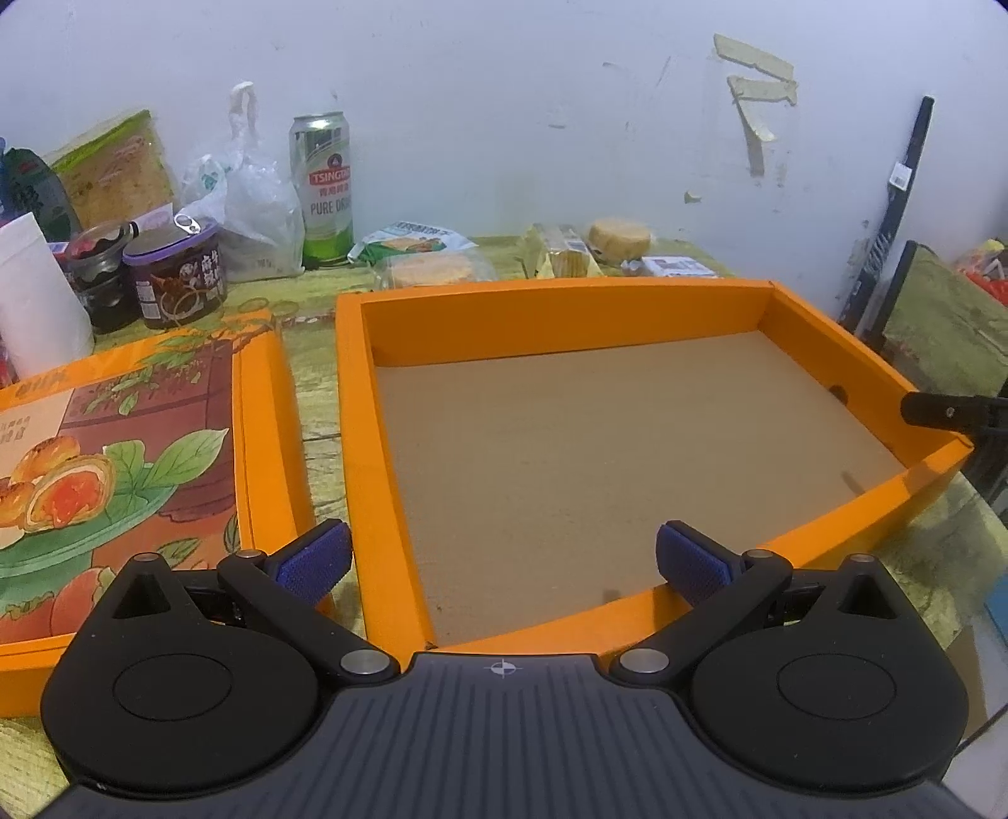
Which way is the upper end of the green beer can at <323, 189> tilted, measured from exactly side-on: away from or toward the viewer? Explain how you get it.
Ends: upper <316, 113>; lower <334, 265>
Axis, lower to upper (right, down, forward): [0.01, -0.78, -0.62]
Result: toward the viewer
